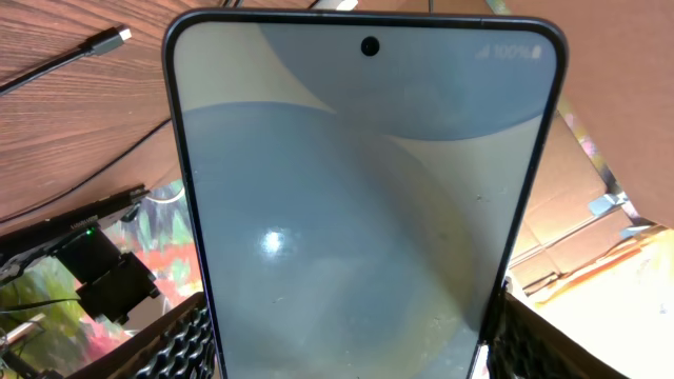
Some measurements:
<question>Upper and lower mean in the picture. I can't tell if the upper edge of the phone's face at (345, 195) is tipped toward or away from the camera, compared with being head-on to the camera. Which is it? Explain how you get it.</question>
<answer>Normal (right, down, forward): x=-0.02, y=0.40, z=-0.91
Result: Toward the camera.</answer>
